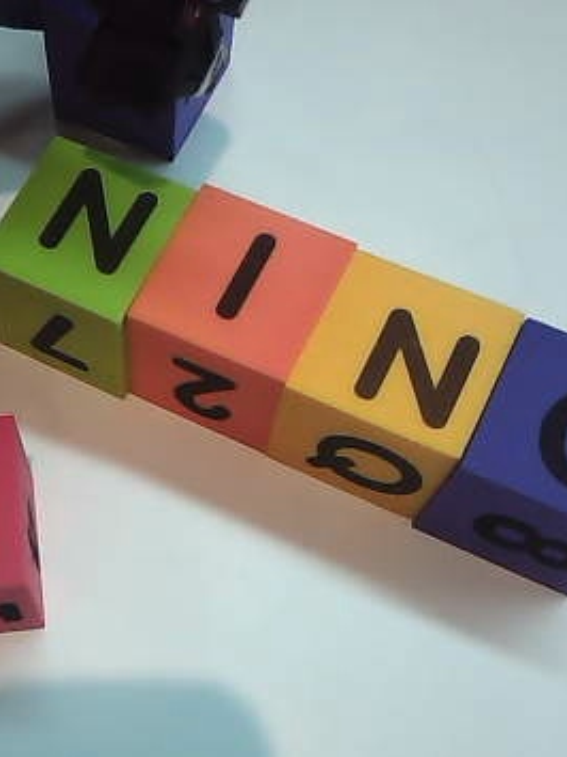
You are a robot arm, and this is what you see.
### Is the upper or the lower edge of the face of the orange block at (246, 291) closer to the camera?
The lower edge

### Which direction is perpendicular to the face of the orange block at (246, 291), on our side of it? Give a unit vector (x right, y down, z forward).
[0.13, -0.45, -0.89]

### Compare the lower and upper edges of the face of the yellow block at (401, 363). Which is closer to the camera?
The lower edge

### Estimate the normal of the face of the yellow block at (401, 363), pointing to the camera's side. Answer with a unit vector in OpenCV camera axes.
[0.13, -0.45, -0.89]

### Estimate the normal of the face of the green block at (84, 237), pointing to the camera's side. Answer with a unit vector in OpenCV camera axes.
[0.12, -0.46, -0.88]

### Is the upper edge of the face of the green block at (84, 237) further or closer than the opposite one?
Further

